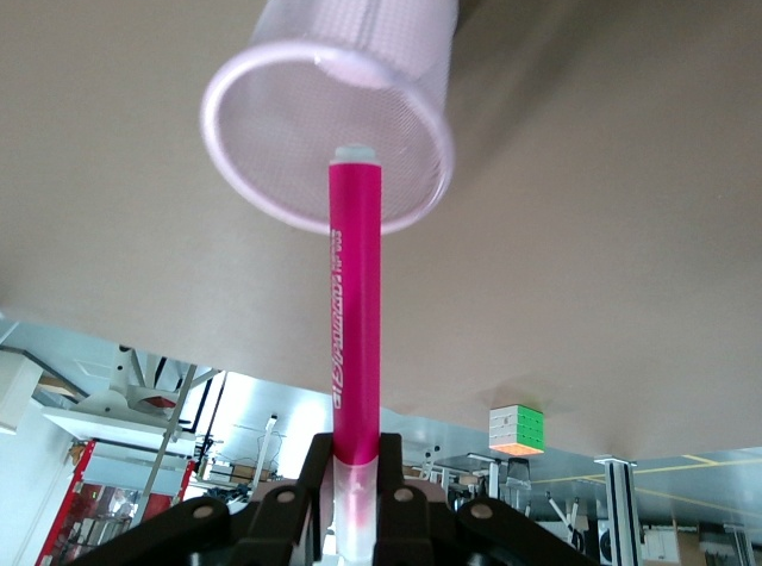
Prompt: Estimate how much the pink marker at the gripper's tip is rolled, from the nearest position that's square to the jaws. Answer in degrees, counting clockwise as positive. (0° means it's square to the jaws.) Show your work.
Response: Ends: lower (356, 562); upper (356, 145)
Axis, upper to lower (right, down, forward): x=-0.01, y=0.97, z=0.23
Fingers: x=0.01, y=-0.08, z=1.00
Result: 2

